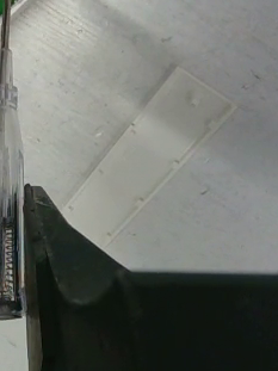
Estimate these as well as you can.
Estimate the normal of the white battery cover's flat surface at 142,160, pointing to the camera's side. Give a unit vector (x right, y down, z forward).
(-0.12, 0.50, -0.85)
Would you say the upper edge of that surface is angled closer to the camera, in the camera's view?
Yes
